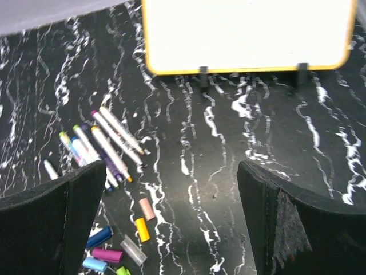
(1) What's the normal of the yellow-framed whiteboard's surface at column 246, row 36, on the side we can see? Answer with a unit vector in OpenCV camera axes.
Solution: [-0.14, 0.24, -0.96]
